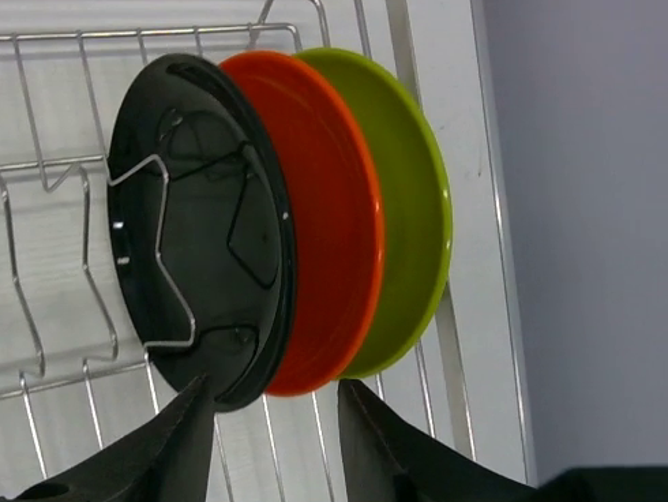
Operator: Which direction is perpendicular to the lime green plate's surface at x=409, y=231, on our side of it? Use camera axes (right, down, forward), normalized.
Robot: [-0.39, -0.09, -0.92]
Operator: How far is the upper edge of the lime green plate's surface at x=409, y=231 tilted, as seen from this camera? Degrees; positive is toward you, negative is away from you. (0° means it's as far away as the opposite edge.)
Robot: -7
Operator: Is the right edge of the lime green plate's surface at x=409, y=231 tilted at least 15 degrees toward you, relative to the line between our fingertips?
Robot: yep
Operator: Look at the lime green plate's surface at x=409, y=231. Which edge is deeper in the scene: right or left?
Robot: the left edge
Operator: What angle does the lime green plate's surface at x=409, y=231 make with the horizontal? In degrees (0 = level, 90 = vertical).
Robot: 48 degrees
